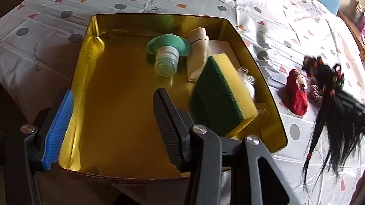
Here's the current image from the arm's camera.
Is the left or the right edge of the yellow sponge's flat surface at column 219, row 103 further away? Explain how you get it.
Normal (right, down, forward): (-0.89, 0.12, -0.43)
Result: the left edge
